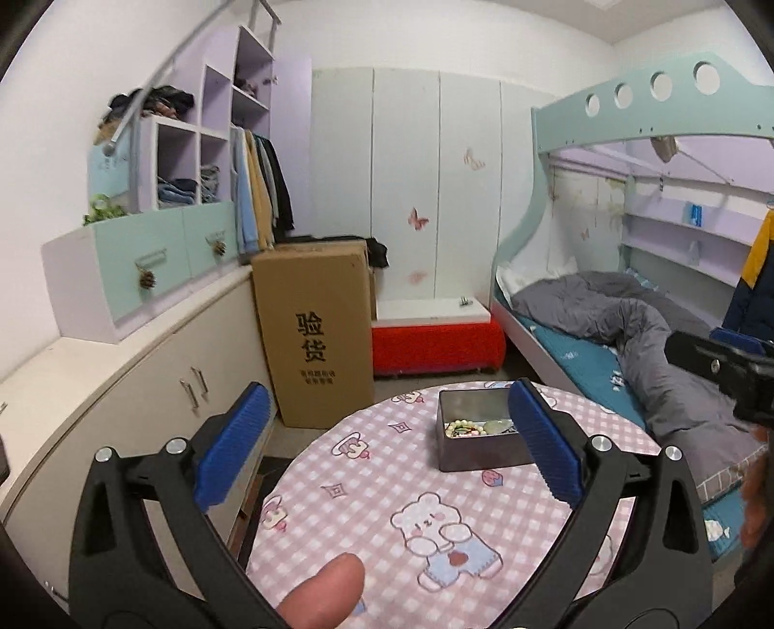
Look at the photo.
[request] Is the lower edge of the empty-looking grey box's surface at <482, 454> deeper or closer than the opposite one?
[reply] deeper
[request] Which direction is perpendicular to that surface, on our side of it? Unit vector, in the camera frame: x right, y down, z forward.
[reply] (-0.08, 0.39, -0.92)
